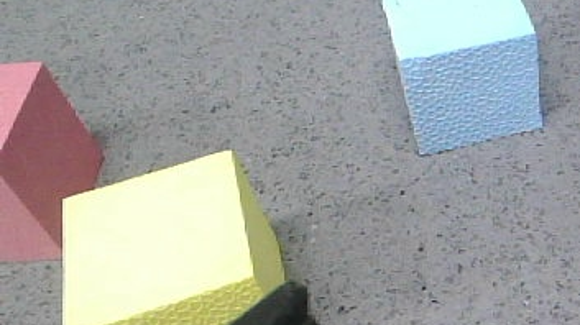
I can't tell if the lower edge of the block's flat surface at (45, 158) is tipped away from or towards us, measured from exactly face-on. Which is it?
towards
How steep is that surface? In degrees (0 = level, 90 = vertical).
89 degrees
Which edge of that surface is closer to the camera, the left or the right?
left
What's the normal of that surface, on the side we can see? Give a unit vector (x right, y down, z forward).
x=0.96, y=-0.07, z=-0.27
